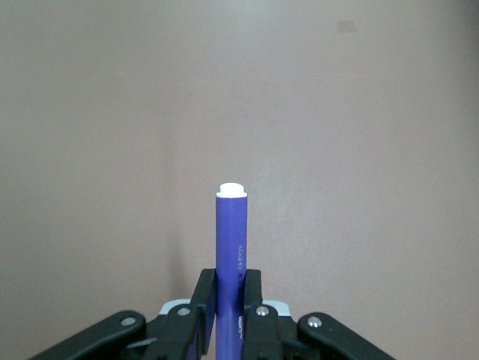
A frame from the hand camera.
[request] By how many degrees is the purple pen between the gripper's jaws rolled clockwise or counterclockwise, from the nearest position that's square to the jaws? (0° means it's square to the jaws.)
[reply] Clockwise by 1°.
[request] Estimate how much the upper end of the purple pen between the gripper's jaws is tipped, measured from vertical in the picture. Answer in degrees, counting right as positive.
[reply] 0
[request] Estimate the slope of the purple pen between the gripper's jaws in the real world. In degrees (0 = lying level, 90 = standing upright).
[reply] 16°.
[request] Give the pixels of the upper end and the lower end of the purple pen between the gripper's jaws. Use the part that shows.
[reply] x=230, y=183 and x=230, y=359
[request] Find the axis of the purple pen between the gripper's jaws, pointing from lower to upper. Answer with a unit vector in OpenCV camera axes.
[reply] (0.00, -1.00, -0.02)
